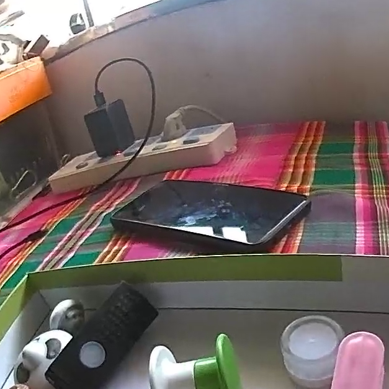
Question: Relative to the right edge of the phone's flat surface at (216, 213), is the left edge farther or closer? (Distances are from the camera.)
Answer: Farther.

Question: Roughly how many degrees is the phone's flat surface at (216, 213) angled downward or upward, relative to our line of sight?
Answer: Up by 62°.

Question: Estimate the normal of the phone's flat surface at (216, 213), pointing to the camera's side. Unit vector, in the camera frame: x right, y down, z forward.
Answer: (-0.26, -0.88, -0.40)

